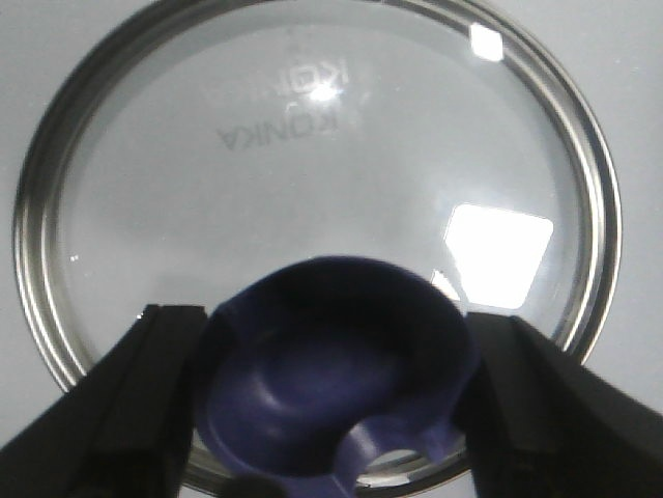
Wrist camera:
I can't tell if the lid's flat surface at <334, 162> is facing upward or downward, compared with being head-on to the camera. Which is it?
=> downward
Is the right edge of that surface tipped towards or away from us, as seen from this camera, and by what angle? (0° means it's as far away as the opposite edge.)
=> 2 degrees away from us
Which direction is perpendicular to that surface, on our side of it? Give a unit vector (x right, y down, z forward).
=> x=0.04, y=0.37, z=-0.93
